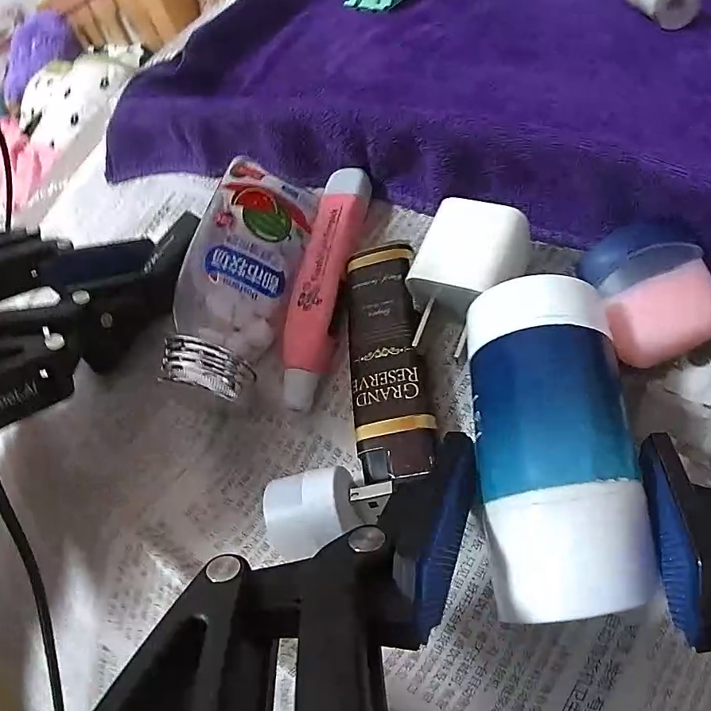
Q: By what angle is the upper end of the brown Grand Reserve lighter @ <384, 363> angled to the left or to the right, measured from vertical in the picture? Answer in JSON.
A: {"direction": "left", "degrees": 7}
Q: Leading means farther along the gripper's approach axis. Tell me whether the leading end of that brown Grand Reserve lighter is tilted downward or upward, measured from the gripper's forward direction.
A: Up.
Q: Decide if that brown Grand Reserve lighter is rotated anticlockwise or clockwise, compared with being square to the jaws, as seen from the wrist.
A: Anticlockwise.
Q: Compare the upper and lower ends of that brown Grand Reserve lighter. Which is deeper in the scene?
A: Upper.
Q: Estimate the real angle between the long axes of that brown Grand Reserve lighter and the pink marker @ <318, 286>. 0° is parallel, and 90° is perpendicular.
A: 17°.
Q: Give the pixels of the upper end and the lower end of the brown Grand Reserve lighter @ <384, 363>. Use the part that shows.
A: <374, 244> and <402, 482>
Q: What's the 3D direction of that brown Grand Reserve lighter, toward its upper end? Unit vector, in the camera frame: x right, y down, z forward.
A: [-0.07, -0.88, 0.47]
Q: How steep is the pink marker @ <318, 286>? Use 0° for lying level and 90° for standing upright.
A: 2°.
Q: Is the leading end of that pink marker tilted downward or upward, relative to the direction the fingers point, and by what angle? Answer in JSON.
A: {"direction": "up", "degrees": 50}
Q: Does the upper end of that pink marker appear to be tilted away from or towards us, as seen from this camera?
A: Away.
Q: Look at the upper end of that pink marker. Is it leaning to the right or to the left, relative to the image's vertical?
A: Right.
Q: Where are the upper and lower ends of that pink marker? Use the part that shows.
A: <354, 167> and <293, 409>
